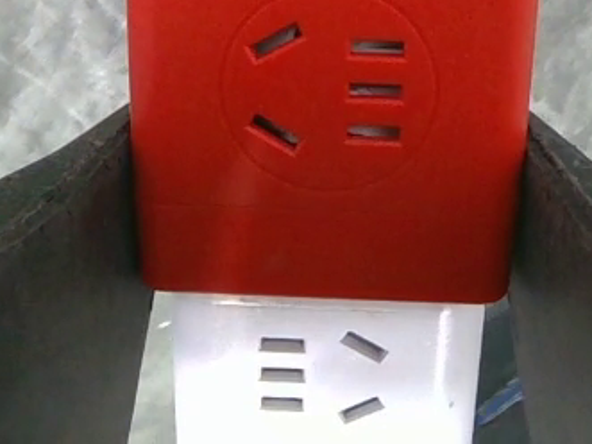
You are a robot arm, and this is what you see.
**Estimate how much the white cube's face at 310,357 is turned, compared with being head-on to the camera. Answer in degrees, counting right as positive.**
0

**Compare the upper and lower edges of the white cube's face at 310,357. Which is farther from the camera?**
Lower.

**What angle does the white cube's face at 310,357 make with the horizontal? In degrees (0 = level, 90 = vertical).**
18°.

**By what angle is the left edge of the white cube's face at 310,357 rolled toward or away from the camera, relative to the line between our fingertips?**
4° toward.

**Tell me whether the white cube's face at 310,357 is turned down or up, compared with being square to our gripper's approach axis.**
Up.

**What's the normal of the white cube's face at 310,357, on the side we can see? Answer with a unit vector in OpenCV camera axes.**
x=-0.02, y=0.50, z=-0.87

